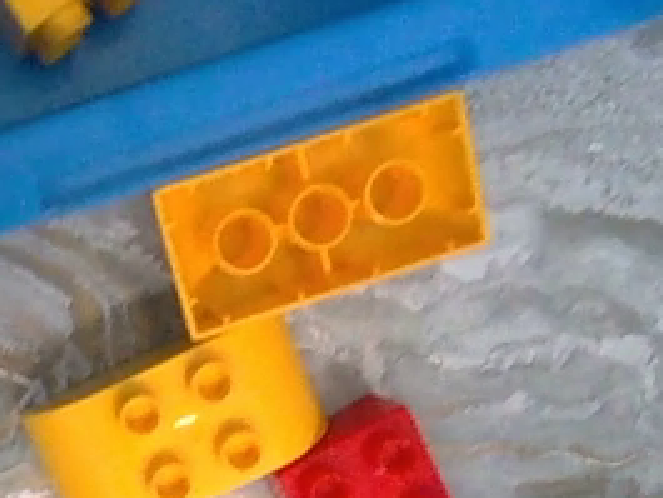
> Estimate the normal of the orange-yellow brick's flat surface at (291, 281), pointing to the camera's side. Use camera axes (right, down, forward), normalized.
(0.32, 0.05, -0.94)
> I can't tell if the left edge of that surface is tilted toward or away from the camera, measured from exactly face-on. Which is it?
Toward.
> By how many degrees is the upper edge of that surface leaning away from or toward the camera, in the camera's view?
Toward by 5 degrees.
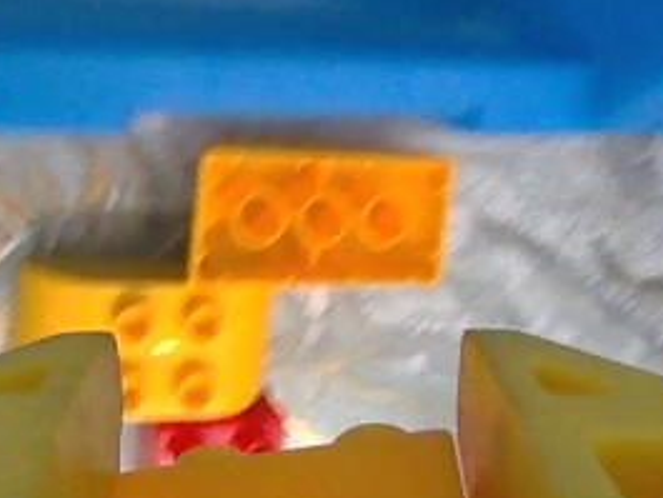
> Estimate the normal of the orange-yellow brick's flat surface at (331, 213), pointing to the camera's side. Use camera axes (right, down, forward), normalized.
(0.37, 0.32, -0.87)
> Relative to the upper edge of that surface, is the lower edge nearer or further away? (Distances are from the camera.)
Further away.
